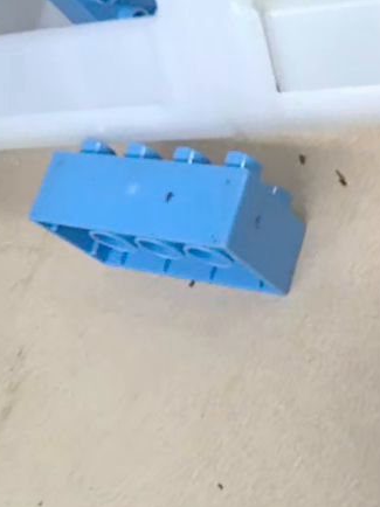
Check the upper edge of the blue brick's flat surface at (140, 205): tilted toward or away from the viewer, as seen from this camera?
away

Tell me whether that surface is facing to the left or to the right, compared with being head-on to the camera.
left

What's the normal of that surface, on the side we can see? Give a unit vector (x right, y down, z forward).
(-0.54, -0.37, -0.76)

